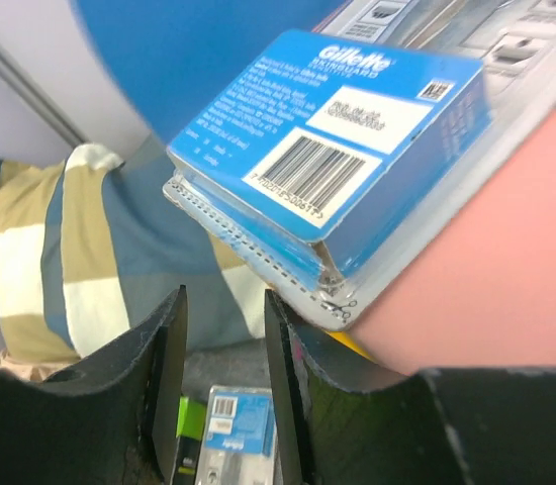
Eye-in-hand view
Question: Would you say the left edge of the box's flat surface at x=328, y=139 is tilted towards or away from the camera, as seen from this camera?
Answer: Away.

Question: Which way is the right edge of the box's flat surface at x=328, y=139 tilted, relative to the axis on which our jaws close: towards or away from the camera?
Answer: Towards.

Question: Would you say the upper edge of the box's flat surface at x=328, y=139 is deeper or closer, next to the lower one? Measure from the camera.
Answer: Deeper.

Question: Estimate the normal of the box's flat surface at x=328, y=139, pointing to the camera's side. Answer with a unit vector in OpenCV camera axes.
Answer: x=-0.30, y=-0.51, z=-0.81

